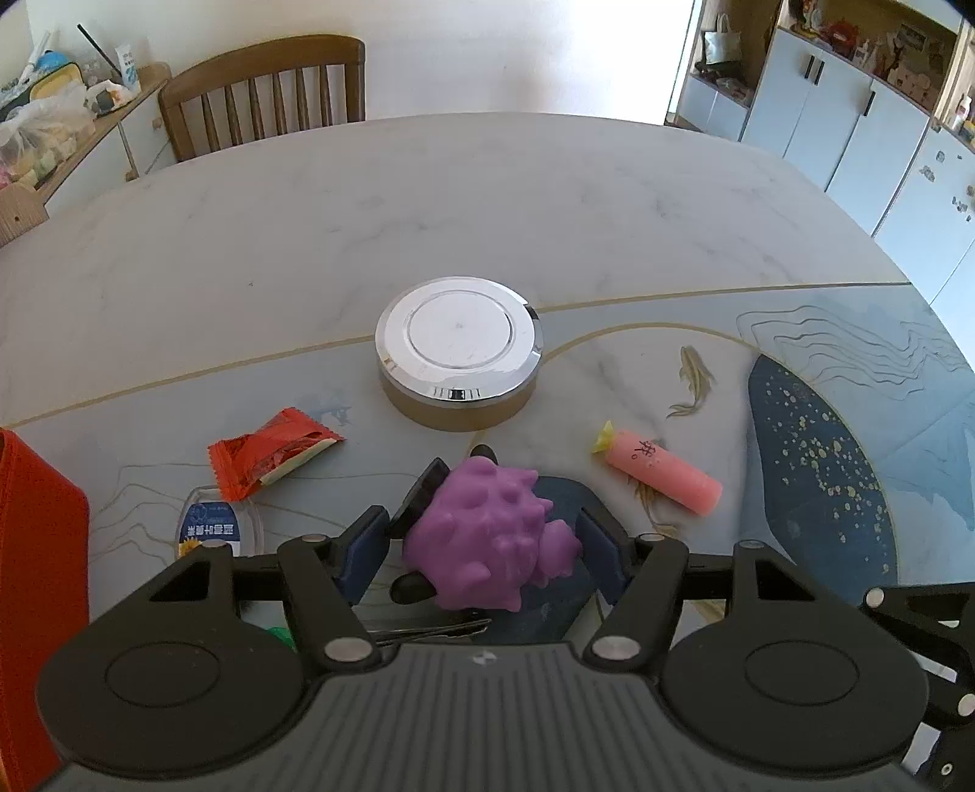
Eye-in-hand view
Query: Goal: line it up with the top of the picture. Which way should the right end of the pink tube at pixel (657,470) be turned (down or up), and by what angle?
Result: turn it 30° up
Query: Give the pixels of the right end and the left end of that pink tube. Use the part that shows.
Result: (717,504) and (596,436)
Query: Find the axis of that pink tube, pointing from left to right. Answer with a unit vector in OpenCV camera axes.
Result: [0.86, 0.47, -0.21]
